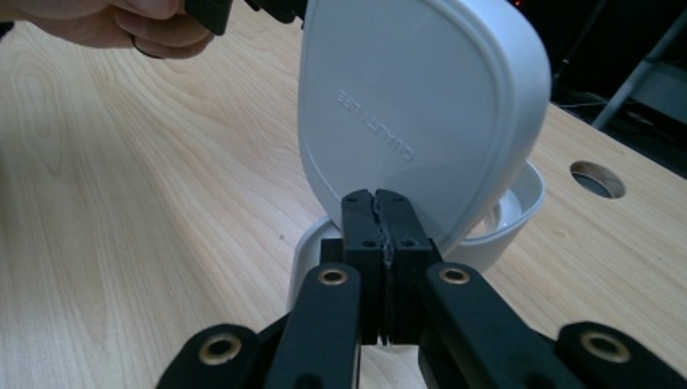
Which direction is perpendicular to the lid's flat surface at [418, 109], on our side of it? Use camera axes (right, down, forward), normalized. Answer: [-0.74, 0.35, -0.58]
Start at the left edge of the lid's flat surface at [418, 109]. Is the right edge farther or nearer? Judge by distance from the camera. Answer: nearer
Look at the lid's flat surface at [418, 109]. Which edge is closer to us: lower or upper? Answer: the upper edge
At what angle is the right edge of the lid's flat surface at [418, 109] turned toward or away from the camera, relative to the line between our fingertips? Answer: toward the camera by 48°
